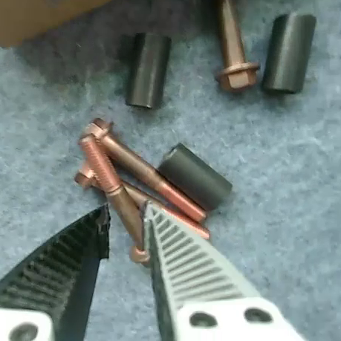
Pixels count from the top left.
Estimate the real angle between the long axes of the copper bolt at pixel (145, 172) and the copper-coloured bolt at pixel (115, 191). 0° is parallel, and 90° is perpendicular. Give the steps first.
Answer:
Ends: left (88, 125); right (203, 219)
Axis, right to left (right, down, forward): x=-0.76, y=-0.63, z=-0.18
Other ends: upper (84, 135); lower (147, 247)
Other axis, lower to upper: x=-0.40, y=-0.84, z=-0.37
Result: 26°
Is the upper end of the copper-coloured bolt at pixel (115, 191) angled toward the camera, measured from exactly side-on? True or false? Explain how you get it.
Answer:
Ends: upper (84, 135); lower (147, 247)
Axis, lower to upper (right, down, forward): x=-0.40, y=-0.84, z=-0.37
Result: True
